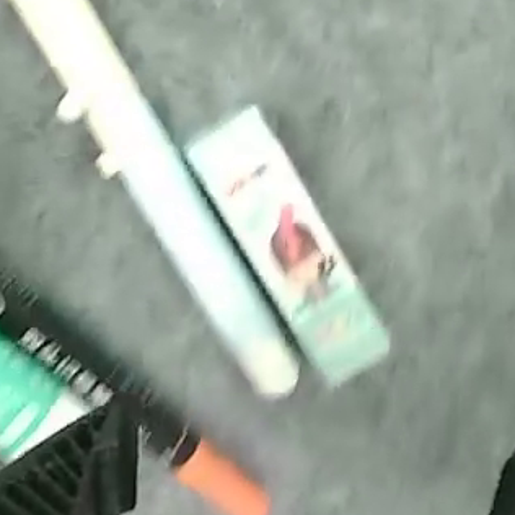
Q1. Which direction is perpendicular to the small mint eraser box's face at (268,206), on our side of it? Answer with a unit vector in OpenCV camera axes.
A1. (0.20, 0.18, -0.96)

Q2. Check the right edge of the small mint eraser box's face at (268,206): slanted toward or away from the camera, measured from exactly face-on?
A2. away

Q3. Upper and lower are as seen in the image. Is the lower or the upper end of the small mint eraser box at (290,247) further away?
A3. lower

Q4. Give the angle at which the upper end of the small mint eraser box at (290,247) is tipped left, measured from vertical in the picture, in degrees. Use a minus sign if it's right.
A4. 30

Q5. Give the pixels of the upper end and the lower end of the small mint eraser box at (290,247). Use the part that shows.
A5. (218,122) and (362,371)

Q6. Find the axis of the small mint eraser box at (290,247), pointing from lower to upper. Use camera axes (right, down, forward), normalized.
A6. (-0.49, -0.82, -0.29)

